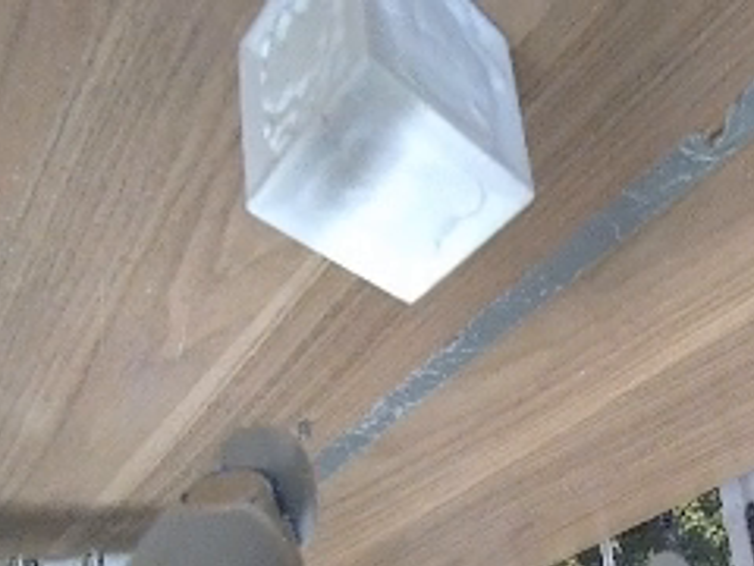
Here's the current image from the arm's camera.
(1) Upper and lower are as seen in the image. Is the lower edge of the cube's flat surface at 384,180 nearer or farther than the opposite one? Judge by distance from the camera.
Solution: farther
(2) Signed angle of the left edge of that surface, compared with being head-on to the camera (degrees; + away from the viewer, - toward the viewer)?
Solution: 0
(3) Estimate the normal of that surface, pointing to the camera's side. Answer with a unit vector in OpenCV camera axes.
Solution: (0.01, 0.75, -0.66)
